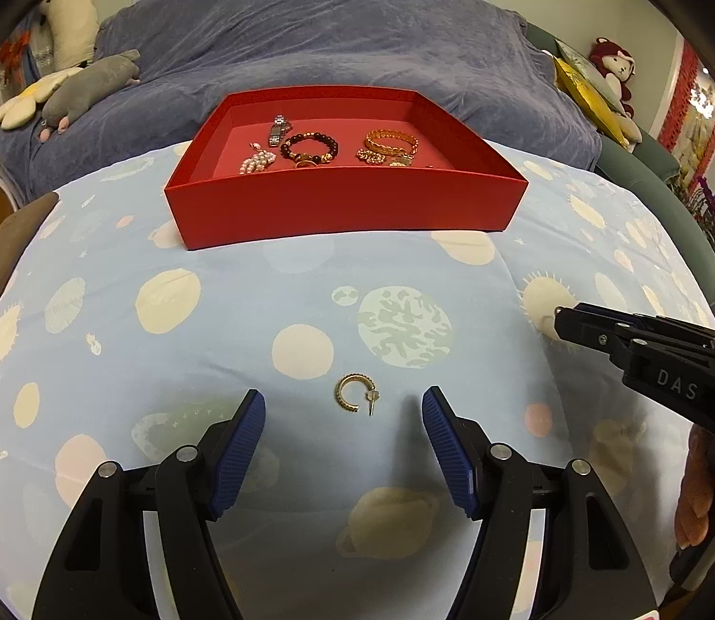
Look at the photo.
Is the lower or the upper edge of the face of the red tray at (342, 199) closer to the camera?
The upper edge.
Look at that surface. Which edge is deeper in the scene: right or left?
The right edge.
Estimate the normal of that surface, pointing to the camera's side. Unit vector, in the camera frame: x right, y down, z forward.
(0.19, 0.82, -0.54)
